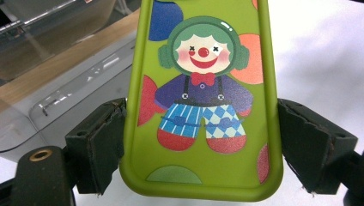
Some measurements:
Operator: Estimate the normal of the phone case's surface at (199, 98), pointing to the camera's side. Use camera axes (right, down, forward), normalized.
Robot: [-0.05, -0.26, -0.96]
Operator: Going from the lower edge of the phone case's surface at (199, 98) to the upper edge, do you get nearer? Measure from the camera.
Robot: No
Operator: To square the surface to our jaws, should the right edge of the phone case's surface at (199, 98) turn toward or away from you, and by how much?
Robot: Turn it 3 degrees away from me
